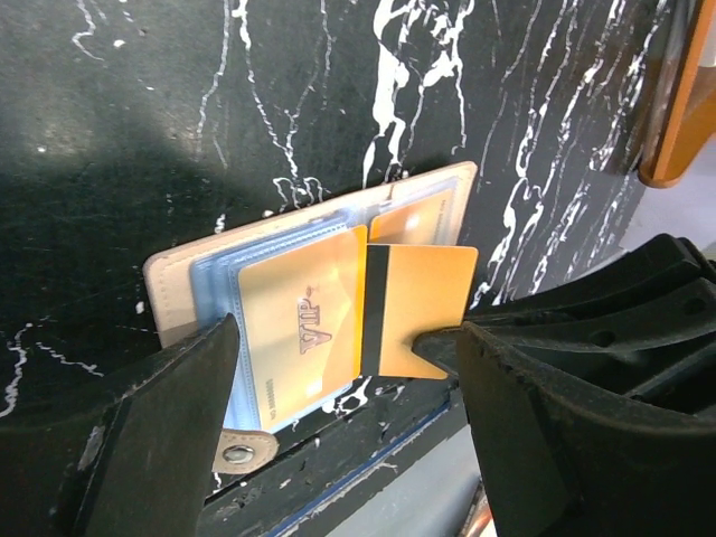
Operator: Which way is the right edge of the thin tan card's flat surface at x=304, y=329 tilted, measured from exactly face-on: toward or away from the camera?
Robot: Away from the camera
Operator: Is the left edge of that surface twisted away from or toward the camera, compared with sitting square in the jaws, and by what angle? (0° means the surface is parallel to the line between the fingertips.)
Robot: Toward the camera by 41°
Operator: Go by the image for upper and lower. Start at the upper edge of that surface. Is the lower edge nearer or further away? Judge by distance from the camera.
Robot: Further away
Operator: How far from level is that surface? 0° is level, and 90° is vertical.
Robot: 4°
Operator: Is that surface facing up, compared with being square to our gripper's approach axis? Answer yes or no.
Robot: Yes
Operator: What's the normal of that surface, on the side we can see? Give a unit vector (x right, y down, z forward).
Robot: [0.67, 0.40, -0.63]
